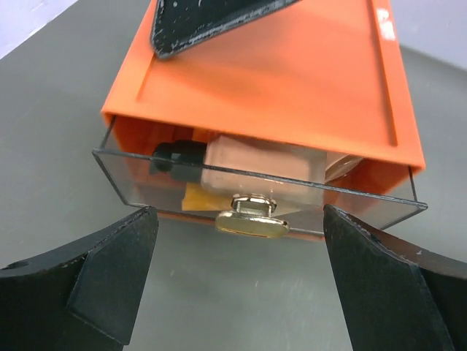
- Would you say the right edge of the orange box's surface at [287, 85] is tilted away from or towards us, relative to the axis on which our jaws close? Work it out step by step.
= Normal (right, down, forward): x=0.11, y=-0.47, z=-0.87
Line between the fingertips: x=1.00, y=0.00, z=-0.03
Result: Away
